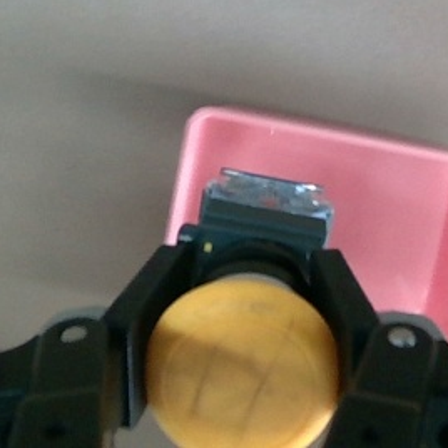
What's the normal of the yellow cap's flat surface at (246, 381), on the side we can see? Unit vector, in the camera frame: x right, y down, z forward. x=-0.08, y=0.31, z=-0.95
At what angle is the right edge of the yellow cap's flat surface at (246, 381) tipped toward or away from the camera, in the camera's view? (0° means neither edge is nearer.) 3° toward the camera
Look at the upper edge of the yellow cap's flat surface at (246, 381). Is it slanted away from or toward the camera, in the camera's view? toward the camera
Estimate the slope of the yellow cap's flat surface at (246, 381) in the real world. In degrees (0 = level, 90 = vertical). 3°
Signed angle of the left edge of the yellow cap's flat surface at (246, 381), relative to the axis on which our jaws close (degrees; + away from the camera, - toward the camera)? -1
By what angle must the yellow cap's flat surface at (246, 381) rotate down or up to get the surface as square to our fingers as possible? turn it 3° down
